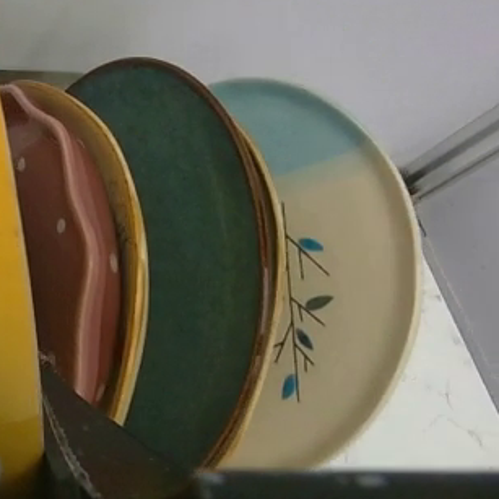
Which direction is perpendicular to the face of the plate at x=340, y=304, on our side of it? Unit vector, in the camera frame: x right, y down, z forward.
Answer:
[-0.58, -0.09, -0.81]
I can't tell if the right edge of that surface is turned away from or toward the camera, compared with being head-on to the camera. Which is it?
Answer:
Toward the camera.
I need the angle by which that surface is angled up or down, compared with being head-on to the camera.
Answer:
Up by 2 deg.
